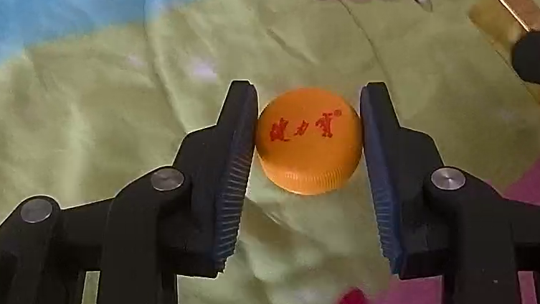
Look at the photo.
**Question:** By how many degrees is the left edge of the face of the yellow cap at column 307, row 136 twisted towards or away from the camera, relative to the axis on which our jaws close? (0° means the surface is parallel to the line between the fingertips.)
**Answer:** 3° away.

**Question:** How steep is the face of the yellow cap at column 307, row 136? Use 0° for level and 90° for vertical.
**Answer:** 14°.

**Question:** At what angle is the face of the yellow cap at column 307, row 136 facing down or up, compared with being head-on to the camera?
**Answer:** 19° up.

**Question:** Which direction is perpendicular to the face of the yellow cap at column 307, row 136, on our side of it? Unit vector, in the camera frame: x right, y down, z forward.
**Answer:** (-0.11, -0.30, -0.95)

